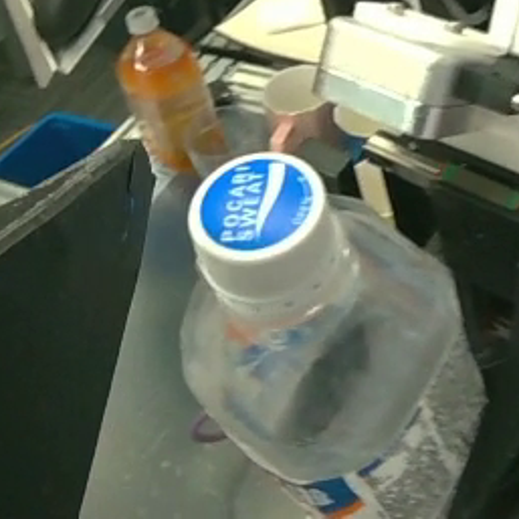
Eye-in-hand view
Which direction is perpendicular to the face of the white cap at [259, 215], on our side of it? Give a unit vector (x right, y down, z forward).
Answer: (-0.18, -0.53, -0.83)
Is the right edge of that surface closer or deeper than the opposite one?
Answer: Closer
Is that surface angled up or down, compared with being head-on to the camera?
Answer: Up
